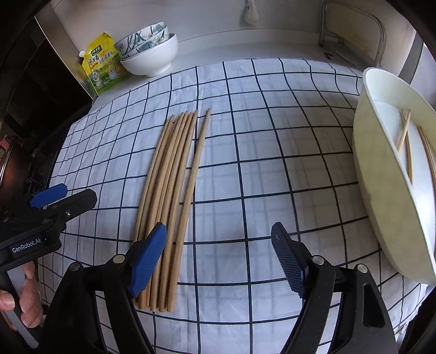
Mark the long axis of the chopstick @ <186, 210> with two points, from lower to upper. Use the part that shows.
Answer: <169, 311> and <210, 108>
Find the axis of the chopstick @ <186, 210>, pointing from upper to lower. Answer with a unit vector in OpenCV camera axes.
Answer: (-0.14, 0.89, -0.43)
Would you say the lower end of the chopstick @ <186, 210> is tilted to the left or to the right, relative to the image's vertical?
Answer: To the left
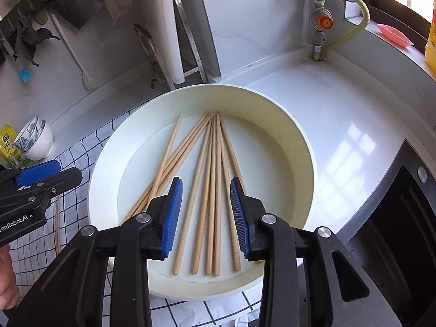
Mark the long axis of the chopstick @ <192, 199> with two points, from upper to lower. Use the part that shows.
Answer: <210, 123> and <174, 274>
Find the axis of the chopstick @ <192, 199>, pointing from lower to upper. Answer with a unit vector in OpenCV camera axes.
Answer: (0.16, -0.88, 0.45)
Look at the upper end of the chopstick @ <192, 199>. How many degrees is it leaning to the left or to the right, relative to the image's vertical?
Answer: To the right by 13°
